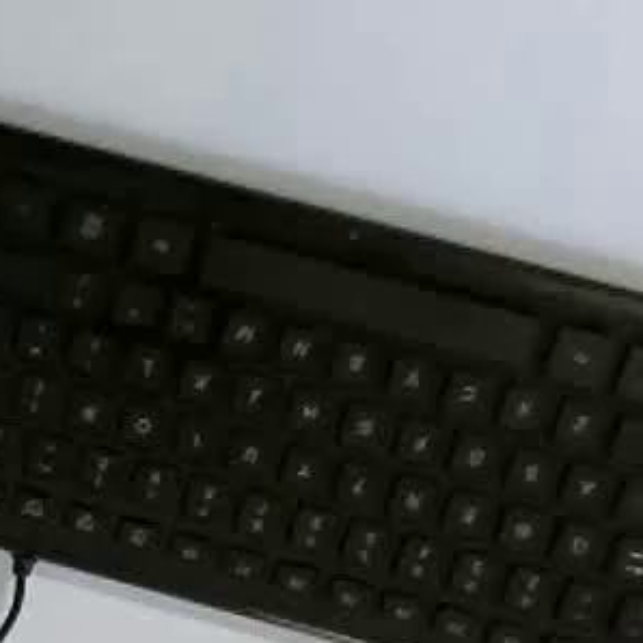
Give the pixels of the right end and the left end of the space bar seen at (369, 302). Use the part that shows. (539, 348) and (206, 257)
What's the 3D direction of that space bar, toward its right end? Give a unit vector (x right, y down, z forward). x=0.95, y=0.29, z=0.12
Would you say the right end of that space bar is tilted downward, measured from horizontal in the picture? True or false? True
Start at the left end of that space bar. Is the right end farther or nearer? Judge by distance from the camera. Farther
